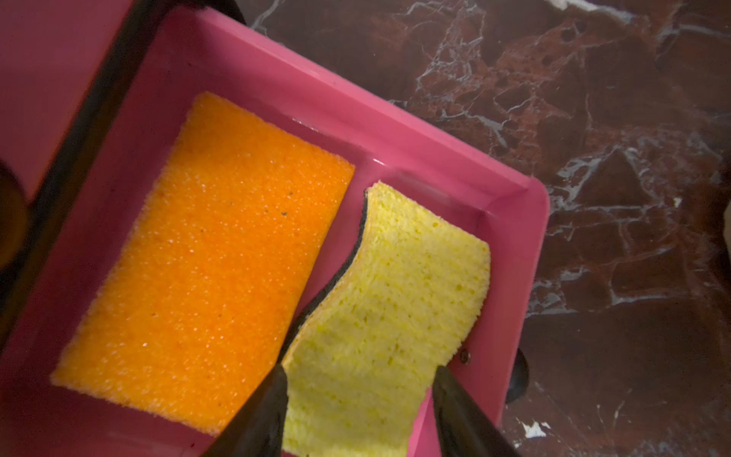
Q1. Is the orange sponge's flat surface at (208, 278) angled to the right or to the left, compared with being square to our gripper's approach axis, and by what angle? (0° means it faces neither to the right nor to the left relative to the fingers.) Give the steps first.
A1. Normal (right, down, forward): [0.25, -0.09, -0.96]
Fingers: [-0.02, -0.44, 0.90]
Result: 15 deg to the right.

